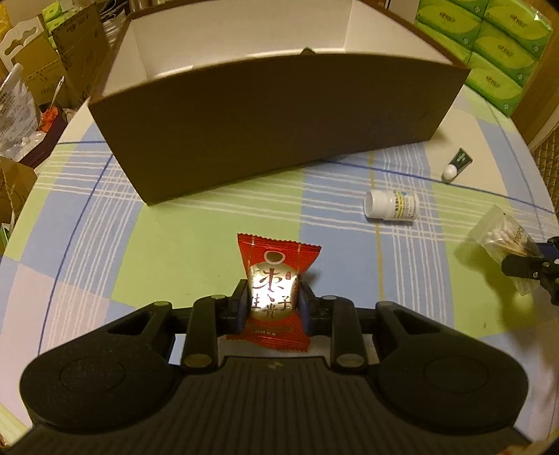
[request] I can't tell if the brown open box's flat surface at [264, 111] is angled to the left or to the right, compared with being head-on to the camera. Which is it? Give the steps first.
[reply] Normal (right, down, forward): (0.33, 0.86, -0.40)
Result: to the right
